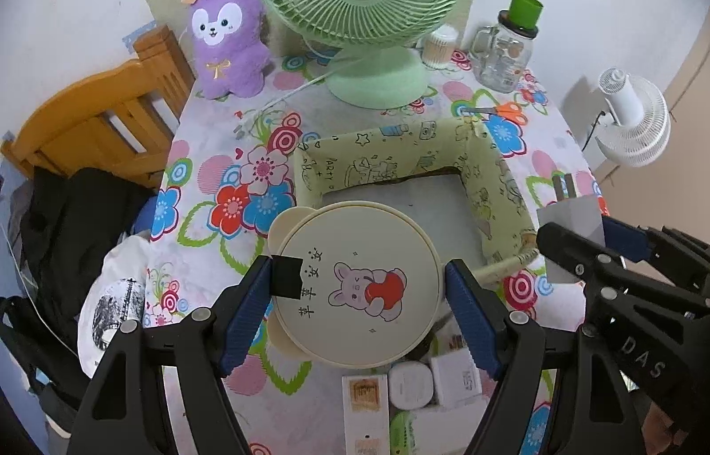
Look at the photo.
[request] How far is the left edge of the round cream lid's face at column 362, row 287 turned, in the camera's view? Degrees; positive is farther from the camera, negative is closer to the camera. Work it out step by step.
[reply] Normal (right, down, forward): x=0.02, y=-0.14, z=-0.99
Result: -3
